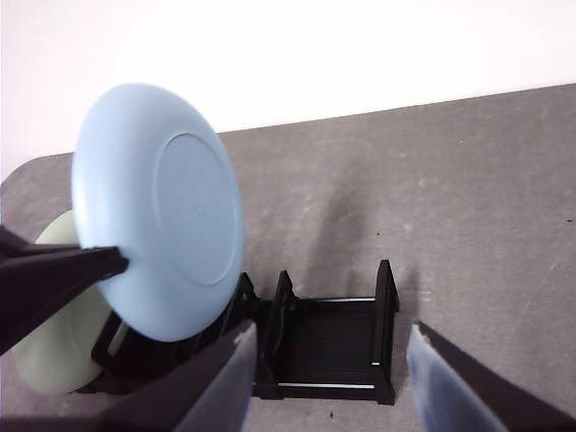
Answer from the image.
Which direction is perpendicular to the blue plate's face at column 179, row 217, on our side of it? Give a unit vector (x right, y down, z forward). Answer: x=0.90, y=-0.15, z=-0.41
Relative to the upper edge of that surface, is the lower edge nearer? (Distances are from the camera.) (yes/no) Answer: yes
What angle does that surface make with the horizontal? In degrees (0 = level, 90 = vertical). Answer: 85°
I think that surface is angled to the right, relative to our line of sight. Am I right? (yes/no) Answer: yes
